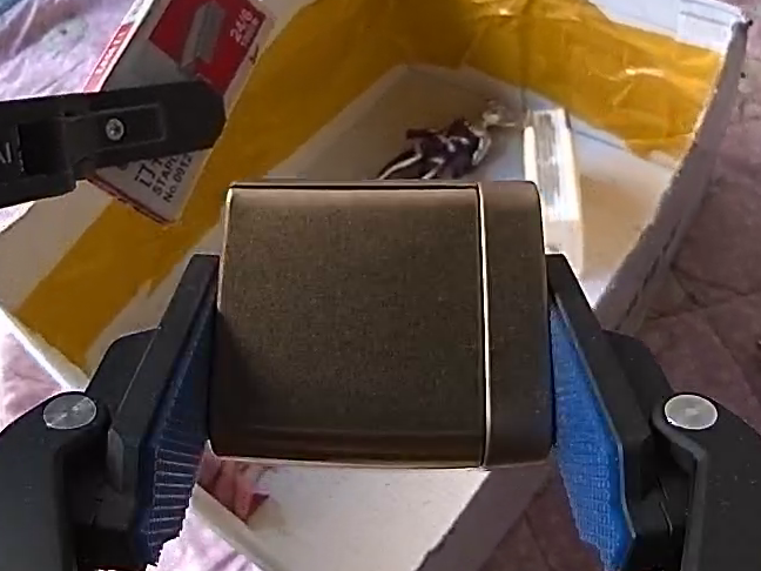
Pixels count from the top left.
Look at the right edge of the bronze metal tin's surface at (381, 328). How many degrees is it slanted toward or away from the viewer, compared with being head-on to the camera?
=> Toward the viewer by 5 degrees.
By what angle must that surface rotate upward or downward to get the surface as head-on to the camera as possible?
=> Turn it downward by 12 degrees.
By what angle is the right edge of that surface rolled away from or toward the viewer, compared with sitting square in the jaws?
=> Toward the viewer by 6 degrees.
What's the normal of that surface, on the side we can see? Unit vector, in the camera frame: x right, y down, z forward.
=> (-0.09, -0.27, -0.96)
